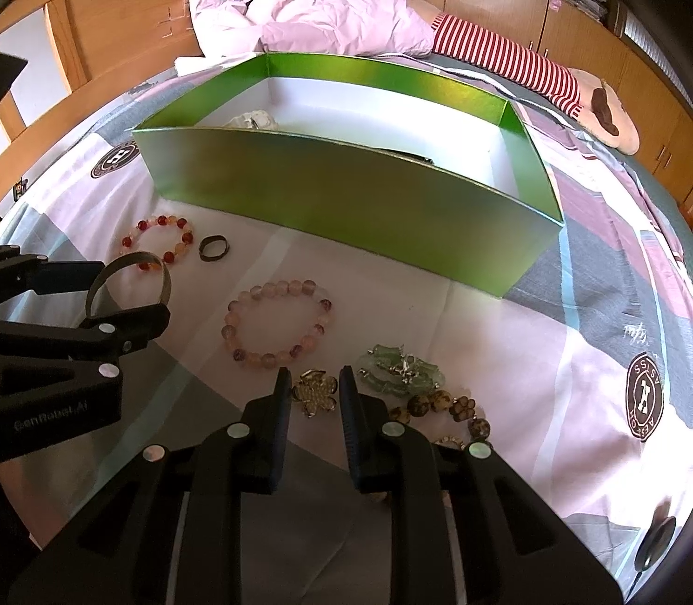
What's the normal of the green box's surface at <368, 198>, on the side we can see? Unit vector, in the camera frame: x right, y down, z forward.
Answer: (-0.32, 0.82, -0.48)
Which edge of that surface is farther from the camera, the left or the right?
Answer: Left
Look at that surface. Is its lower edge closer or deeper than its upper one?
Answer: Deeper
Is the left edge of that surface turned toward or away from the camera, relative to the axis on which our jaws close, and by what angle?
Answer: 21 degrees away
